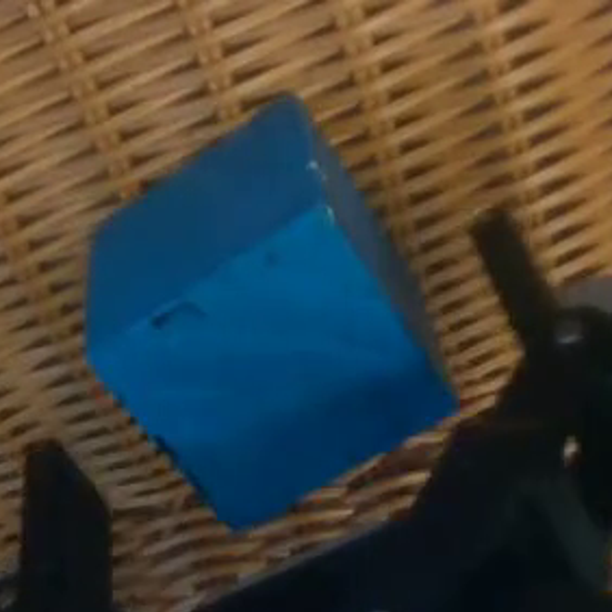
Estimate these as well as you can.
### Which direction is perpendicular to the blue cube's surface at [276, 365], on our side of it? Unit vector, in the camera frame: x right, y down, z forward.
x=0.05, y=0.48, z=-0.87

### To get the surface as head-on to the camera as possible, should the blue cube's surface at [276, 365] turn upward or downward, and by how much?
turn it 31 deg upward

